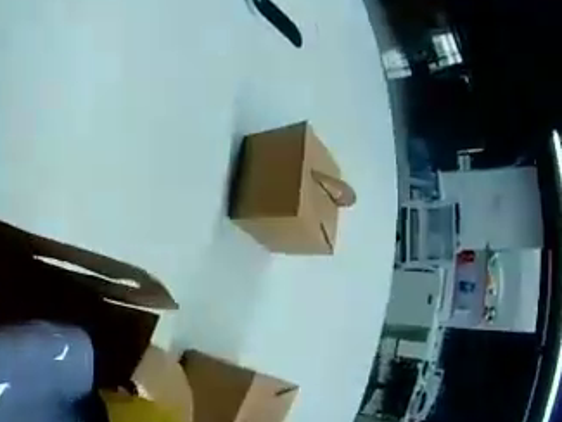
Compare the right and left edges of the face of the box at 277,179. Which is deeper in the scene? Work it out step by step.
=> Normal (right, down, forward): (-0.49, -0.40, -0.78)
Result: Left
